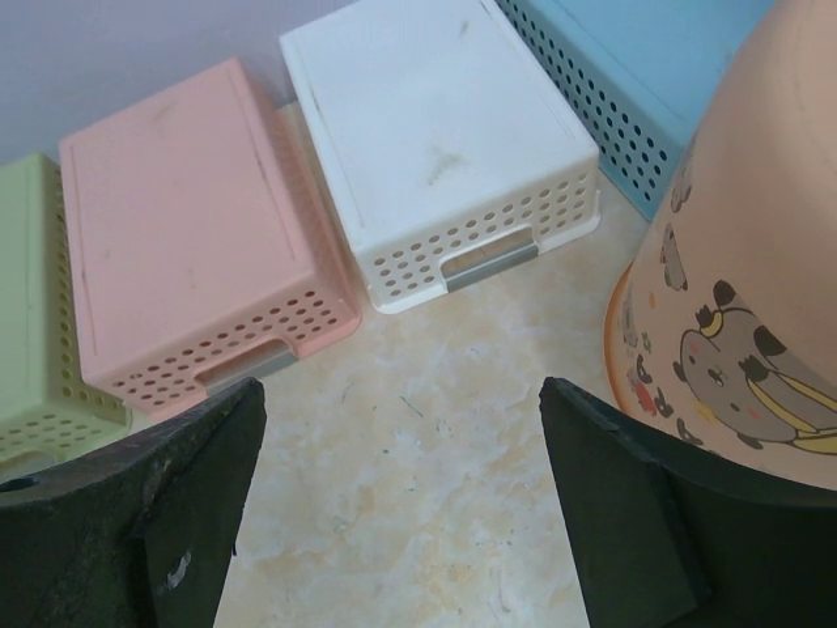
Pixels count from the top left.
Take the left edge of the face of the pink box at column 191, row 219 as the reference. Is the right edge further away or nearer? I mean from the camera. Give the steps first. Normal (right, down, forward): x=-0.19, y=-0.40, z=-0.90
Result: Nearer.
